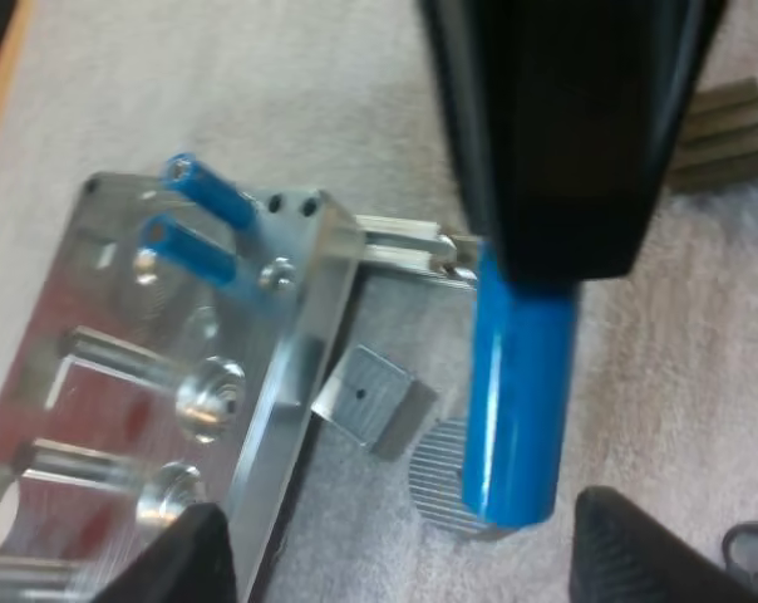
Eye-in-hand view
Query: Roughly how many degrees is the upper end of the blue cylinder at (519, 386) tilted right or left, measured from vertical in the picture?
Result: 4 degrees right
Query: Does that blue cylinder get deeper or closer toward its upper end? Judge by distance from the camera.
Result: closer
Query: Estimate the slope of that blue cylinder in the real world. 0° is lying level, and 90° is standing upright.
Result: 38 degrees
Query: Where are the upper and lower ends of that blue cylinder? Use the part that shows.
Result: (529, 248) and (509, 527)
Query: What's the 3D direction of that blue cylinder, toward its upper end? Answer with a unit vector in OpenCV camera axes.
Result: (-0.01, -0.92, -0.38)
